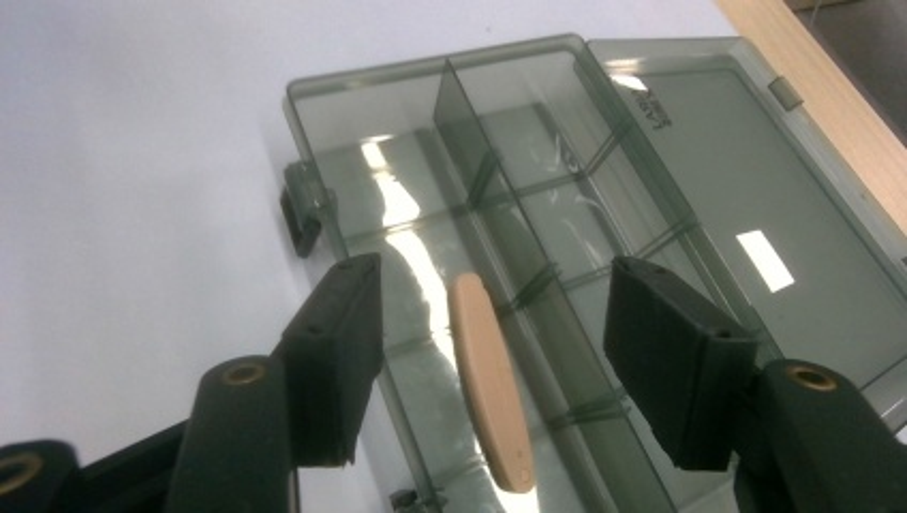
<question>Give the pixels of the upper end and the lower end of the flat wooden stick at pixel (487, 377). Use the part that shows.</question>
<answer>(460, 272) and (518, 495)</answer>
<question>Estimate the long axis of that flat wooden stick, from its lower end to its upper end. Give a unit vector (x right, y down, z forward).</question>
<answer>x=-0.24, y=-0.91, z=0.35</answer>
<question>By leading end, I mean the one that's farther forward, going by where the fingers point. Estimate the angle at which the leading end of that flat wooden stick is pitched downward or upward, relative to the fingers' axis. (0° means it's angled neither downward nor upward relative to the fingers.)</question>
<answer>51 degrees up</answer>
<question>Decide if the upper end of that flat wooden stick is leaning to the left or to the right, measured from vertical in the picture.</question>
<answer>left</answer>
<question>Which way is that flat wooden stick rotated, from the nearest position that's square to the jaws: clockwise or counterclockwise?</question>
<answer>CCW</answer>
